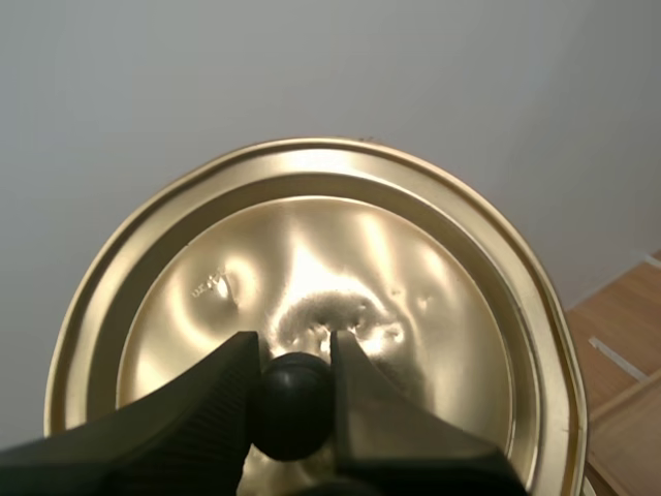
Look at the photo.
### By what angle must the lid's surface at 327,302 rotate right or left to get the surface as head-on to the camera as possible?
Turn it 7 degrees right

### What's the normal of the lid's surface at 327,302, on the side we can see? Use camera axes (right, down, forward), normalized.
x=-0.12, y=-0.15, z=-0.98

